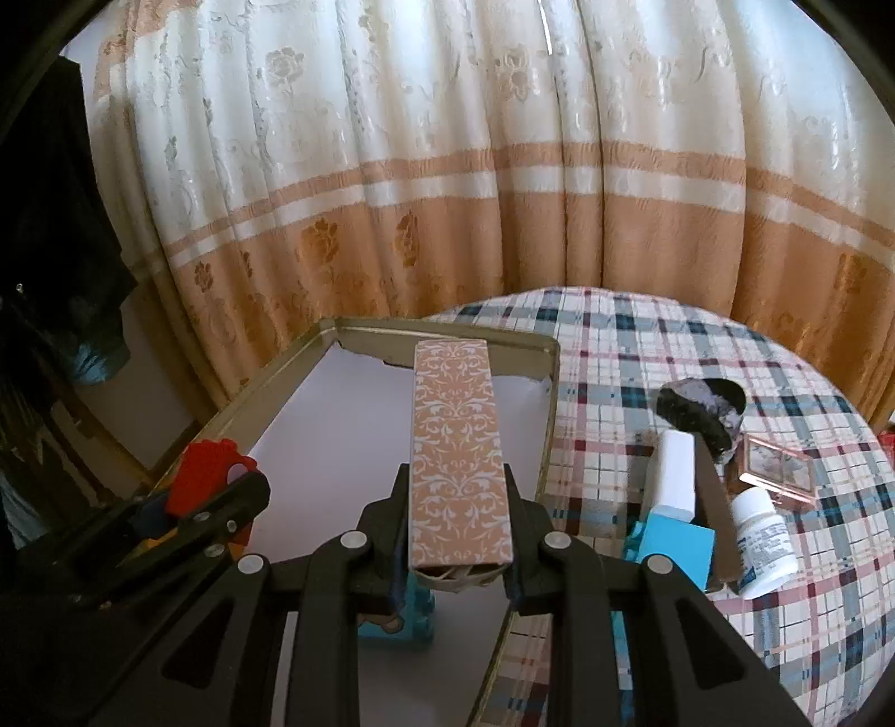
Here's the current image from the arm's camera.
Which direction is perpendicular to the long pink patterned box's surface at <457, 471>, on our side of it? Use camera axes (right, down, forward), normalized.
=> x=-0.08, y=-0.70, z=-0.71
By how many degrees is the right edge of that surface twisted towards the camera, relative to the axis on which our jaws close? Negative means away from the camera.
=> 4
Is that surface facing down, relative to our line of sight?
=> No
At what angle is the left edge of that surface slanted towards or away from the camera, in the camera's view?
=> Away by 3°
